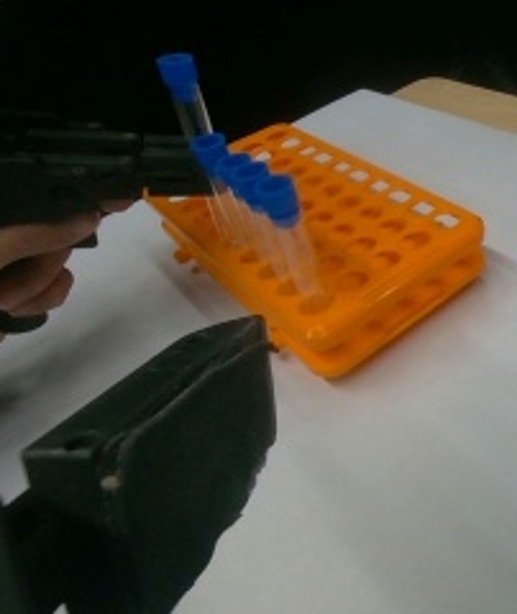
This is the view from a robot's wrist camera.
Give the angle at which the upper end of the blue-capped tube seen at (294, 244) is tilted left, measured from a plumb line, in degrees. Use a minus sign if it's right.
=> -4
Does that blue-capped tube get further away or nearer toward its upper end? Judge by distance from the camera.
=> nearer
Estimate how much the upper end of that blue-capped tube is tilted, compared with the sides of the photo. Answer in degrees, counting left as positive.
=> 19
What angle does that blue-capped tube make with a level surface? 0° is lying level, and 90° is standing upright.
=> 79 degrees
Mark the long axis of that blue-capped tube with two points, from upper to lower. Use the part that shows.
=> (271, 175) and (317, 311)
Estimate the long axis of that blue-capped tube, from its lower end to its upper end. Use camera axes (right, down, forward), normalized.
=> [-0.27, -0.64, -0.72]
